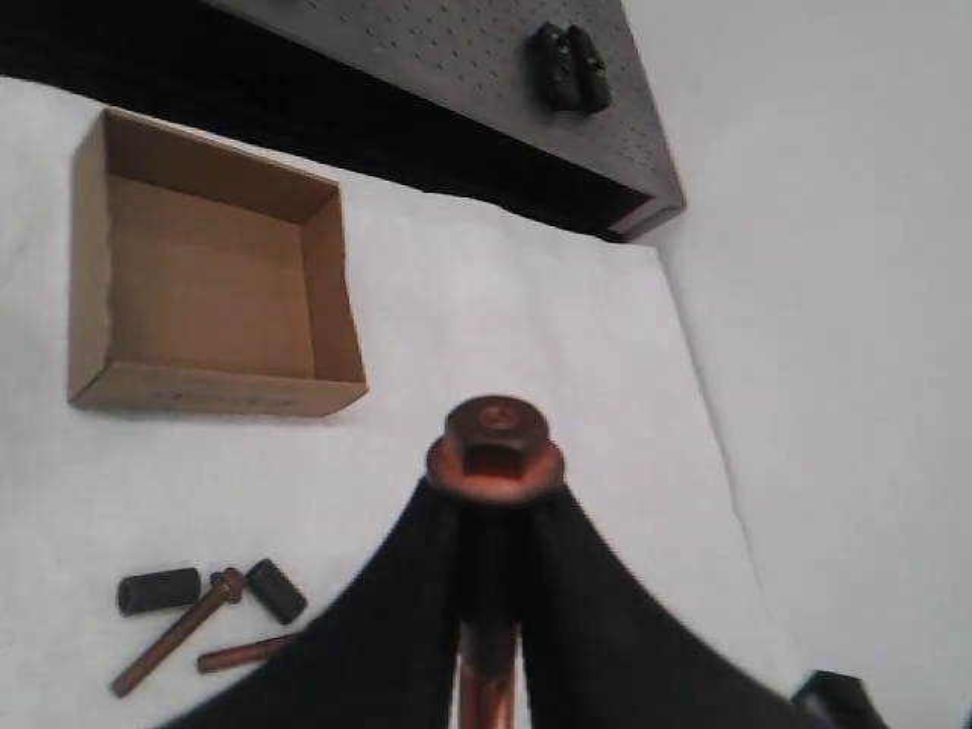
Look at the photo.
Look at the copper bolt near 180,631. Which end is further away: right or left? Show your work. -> Ends: right 241,573; left 114,693
Axis, left to right (right, down, forward): (0.52, -0.51, 0.69)
Result: right
